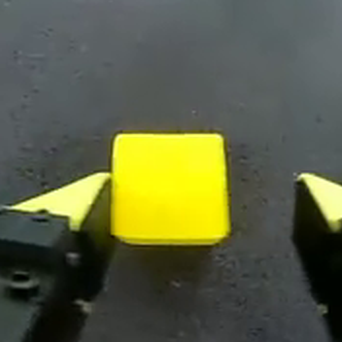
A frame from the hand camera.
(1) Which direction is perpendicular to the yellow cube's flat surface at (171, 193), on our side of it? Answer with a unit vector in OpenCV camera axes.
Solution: [-0.05, -0.24, -0.97]
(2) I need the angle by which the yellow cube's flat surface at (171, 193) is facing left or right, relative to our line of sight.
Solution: Left by 3 deg
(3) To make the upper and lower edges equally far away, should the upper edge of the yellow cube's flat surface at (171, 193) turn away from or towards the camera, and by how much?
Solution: Turn it towards the camera by 11 deg
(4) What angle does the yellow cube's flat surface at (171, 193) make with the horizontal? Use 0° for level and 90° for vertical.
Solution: 0 deg
